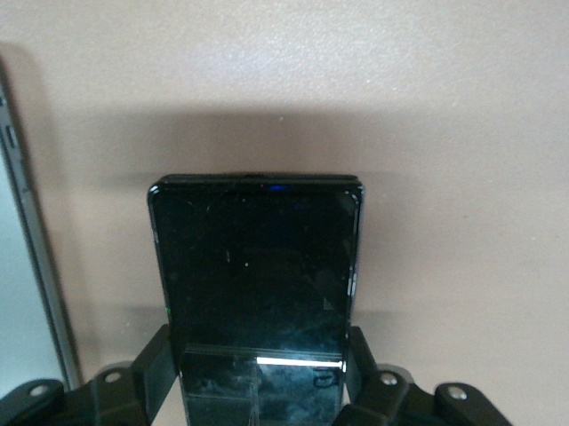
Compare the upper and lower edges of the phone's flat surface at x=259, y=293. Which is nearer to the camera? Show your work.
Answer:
Normal (right, down, forward): x=-0.04, y=0.35, z=-0.94
Result: Upper
